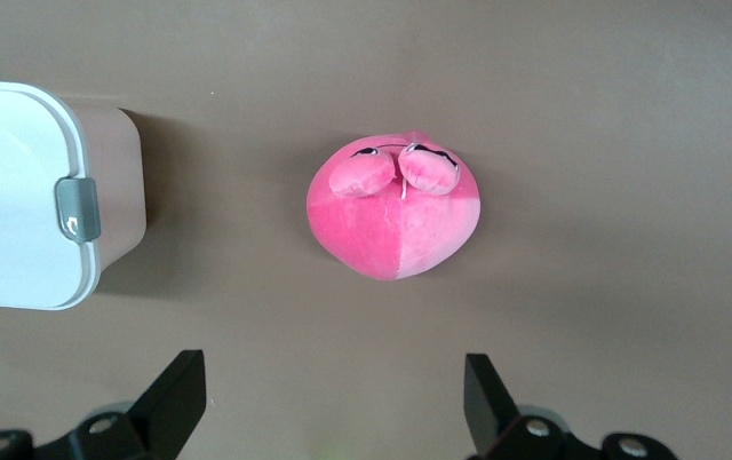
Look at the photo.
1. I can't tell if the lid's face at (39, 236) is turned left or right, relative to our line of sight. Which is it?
left
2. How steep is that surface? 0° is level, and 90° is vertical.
2 degrees
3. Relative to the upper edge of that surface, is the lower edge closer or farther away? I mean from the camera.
farther away
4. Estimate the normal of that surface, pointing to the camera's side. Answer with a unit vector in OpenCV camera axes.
(-0.08, 0.30, -0.95)
